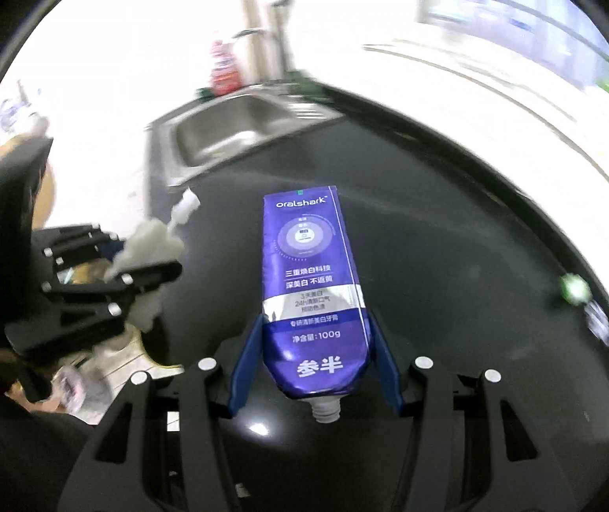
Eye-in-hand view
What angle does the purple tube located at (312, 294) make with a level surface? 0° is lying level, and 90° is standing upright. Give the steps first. Ends: upper (299, 189); lower (325, 397)
Axis, lower to upper (right, down, forward): [-0.09, -0.80, 0.60]
Up: [-0.12, -0.54, -0.83]
Result: 3°
